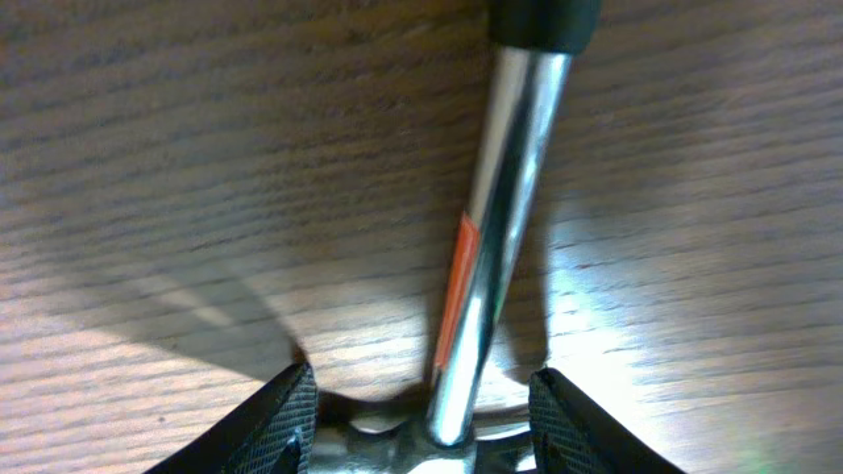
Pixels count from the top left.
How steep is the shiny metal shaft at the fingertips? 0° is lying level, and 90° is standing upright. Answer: 3 degrees
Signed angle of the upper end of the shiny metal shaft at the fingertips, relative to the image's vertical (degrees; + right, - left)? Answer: 13
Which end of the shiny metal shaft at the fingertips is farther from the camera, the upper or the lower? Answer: Lower
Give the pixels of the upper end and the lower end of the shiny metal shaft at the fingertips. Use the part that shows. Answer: <538, 50> and <447, 446>
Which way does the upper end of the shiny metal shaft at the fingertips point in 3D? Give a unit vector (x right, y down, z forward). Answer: [0.11, -0.86, -0.50]
